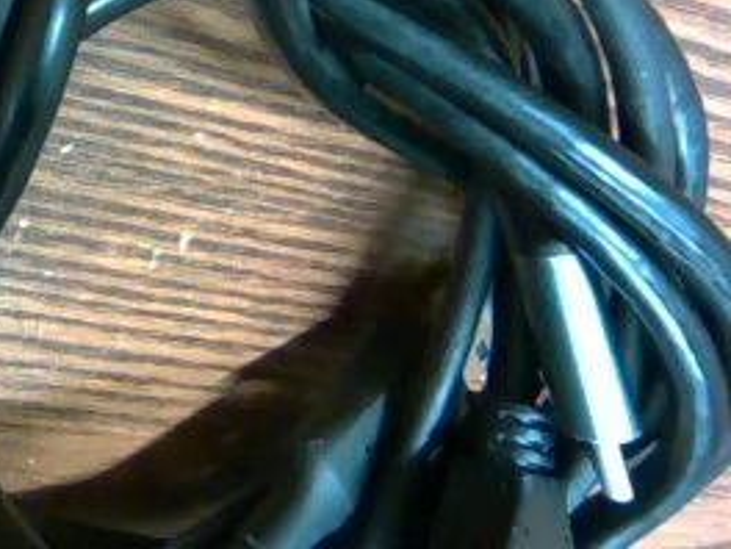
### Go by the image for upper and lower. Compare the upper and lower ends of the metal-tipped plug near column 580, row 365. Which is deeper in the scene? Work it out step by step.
Ends: lower column 620, row 500; upper column 544, row 242
Axis, upper to lower (right, down, forward): x=0.20, y=0.84, z=0.50
Result: the lower end

